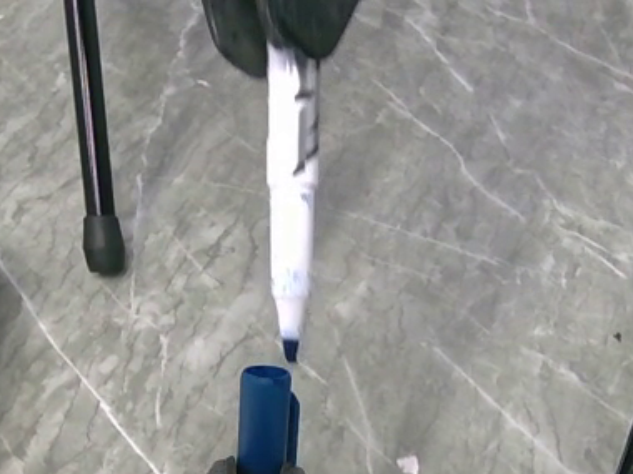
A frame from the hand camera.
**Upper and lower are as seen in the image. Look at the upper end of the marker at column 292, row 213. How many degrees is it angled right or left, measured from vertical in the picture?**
Right by 1°.

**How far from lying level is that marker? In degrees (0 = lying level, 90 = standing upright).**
45°.

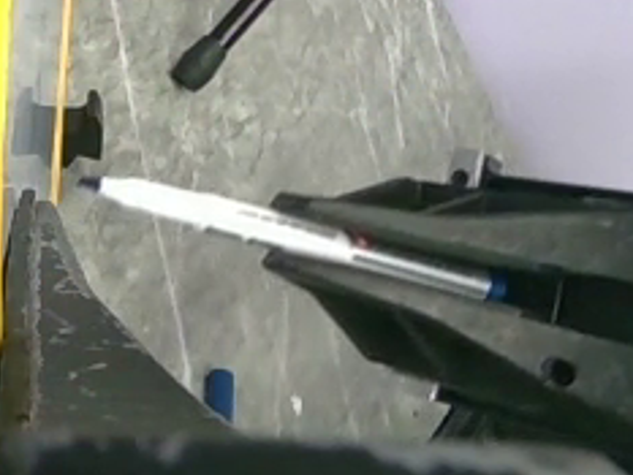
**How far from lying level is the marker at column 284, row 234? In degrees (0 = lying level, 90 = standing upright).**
23°.

